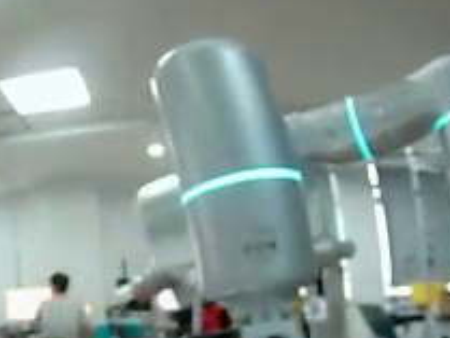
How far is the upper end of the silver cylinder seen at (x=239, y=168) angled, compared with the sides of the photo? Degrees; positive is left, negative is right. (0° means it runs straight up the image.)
14

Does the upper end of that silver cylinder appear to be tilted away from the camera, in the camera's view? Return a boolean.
true

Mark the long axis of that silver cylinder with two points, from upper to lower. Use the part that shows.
(x=198, y=40) and (x=262, y=301)

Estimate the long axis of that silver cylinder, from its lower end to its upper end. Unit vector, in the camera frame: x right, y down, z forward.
(-0.21, -0.95, 0.25)

